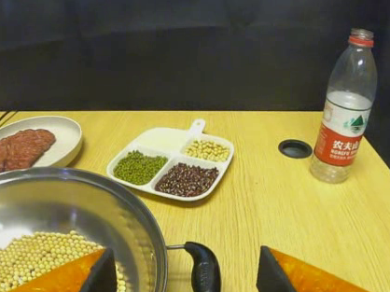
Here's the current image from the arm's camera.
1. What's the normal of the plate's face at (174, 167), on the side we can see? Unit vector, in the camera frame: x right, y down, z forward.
[-0.05, -0.81, -0.58]
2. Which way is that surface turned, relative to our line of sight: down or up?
Up
